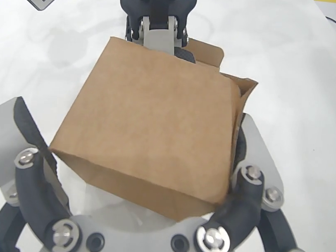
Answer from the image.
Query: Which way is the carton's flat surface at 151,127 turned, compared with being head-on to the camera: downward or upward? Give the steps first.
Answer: Normal (right, down, forward): (0.17, -0.42, -0.89)
Result: up
